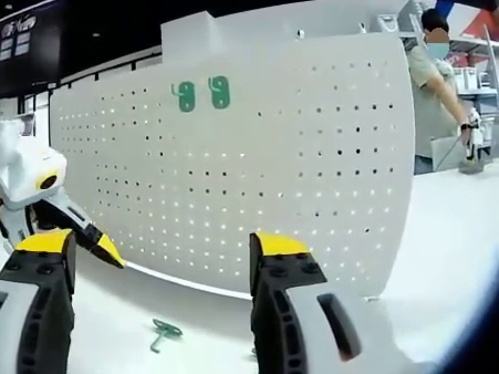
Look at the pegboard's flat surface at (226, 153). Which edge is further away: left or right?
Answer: left
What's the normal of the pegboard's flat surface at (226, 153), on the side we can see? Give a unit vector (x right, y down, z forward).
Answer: (-0.22, 0.24, -0.95)
